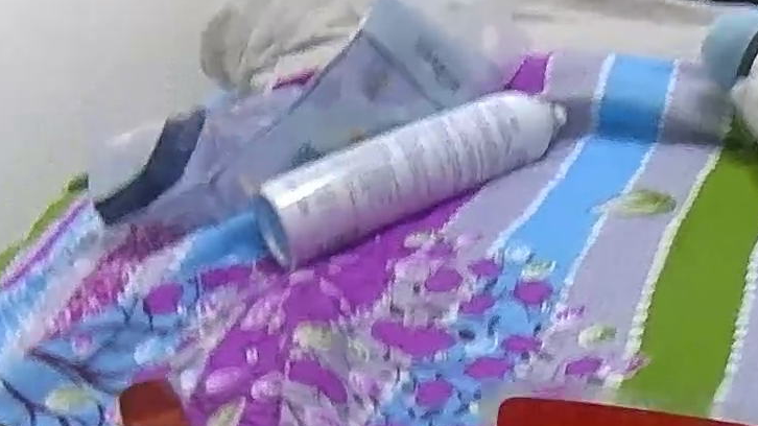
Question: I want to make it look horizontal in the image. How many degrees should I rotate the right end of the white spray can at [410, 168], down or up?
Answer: Turn it 24° down

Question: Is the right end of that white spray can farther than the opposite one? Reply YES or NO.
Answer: YES

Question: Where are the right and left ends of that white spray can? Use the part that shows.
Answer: [562, 107] and [264, 241]

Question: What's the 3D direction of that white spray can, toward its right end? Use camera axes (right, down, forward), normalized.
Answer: [0.83, -0.40, 0.39]

